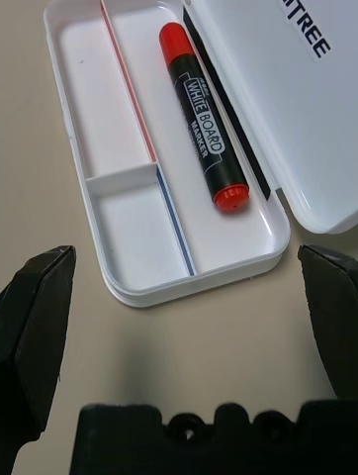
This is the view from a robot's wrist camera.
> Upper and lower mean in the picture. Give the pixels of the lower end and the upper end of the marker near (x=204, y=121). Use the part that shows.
(x=237, y=209) and (x=167, y=23)
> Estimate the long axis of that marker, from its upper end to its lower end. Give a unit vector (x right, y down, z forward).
[0.26, 0.89, -0.39]
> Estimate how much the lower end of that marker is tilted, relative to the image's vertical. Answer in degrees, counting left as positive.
-21
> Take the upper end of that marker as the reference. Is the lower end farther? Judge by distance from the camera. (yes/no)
No.
